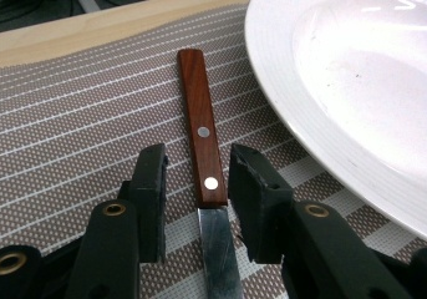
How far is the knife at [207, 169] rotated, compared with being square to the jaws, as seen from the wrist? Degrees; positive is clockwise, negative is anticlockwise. -6
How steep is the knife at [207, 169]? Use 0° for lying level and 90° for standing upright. 4°.
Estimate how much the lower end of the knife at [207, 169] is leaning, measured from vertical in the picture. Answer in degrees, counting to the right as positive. 8
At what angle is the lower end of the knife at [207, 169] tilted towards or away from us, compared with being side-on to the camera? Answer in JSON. {"direction": "towards", "degrees": 25}
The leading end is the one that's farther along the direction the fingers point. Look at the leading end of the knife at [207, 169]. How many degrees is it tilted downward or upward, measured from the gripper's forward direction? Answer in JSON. {"direction": "up", "degrees": 47}
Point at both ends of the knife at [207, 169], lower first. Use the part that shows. [224, 298] and [191, 48]
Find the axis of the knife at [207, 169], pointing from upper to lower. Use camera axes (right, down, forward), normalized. (0.13, 0.90, -0.42)
